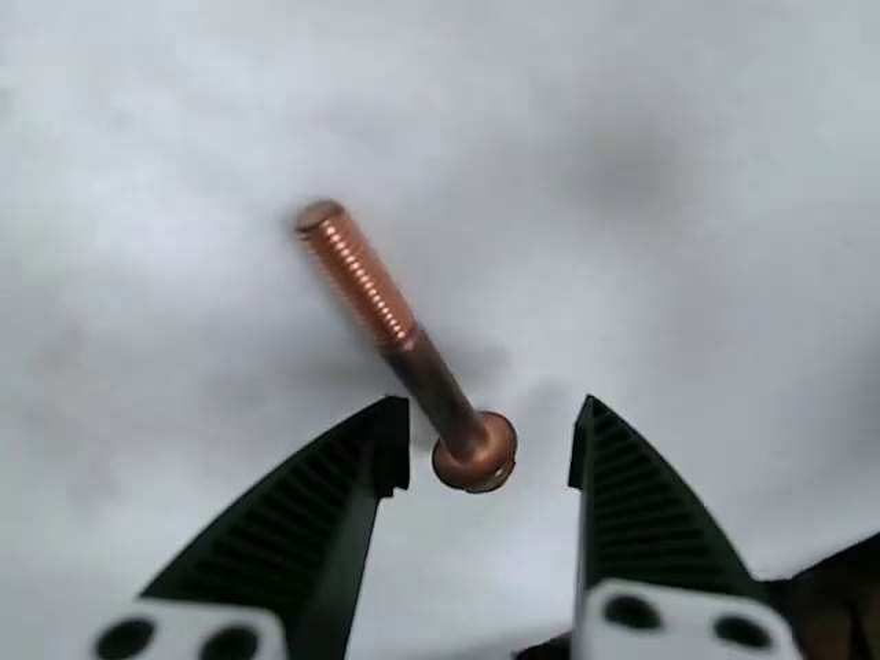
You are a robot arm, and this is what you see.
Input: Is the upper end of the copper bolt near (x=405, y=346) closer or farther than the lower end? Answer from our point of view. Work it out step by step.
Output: Ends: upper (x=312, y=203); lower (x=497, y=487)
Axis, lower to upper (right, down, forward): (-0.41, -0.69, -0.59)
Result: Closer
